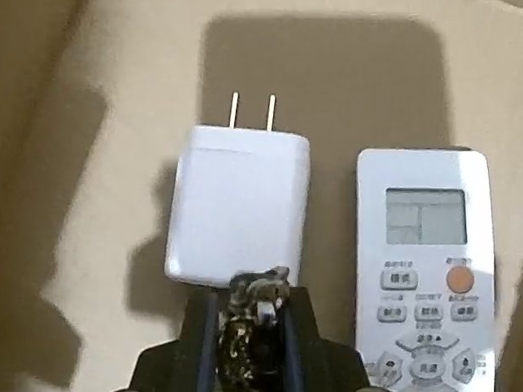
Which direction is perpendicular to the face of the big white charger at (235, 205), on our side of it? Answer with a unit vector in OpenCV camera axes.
x=-0.14, y=-0.15, z=-0.98
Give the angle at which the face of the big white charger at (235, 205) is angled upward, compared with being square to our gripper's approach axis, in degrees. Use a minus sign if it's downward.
27
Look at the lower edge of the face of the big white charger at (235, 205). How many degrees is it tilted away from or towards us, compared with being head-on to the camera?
towards us by 8 degrees
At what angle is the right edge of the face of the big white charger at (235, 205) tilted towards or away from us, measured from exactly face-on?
towards us by 11 degrees
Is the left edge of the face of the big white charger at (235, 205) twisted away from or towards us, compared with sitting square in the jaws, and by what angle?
away from us by 9 degrees
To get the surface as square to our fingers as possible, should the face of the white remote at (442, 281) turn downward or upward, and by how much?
turn it downward by 35 degrees
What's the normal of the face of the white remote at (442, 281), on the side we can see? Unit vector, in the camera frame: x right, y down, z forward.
x=-0.08, y=-0.29, z=-0.95
